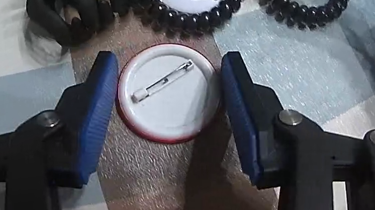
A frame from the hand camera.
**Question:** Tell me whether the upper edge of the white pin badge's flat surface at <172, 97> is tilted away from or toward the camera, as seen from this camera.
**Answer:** Away.

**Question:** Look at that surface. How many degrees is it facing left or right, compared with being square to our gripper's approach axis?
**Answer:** Right by 2°.

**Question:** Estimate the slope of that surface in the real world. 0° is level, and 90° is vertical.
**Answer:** 4°.

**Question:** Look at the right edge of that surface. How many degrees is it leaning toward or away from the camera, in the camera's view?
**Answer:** Away by 3°.

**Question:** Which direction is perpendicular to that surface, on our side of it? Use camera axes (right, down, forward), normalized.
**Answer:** x=0.09, y=-0.14, z=-0.99

